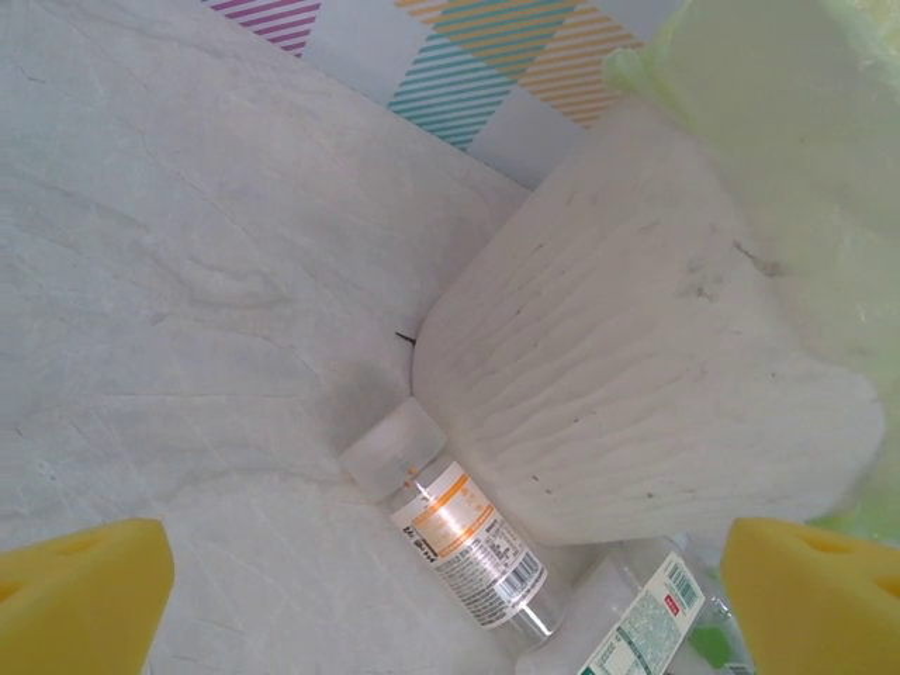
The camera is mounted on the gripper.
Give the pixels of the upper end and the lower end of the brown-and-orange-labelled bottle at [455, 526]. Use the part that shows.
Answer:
[375, 426] and [546, 637]
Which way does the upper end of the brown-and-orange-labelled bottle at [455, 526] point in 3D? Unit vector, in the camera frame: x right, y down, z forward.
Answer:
[-0.63, -0.78, 0.02]
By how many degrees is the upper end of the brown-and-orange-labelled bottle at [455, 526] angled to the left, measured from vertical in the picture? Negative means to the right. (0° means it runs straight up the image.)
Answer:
39
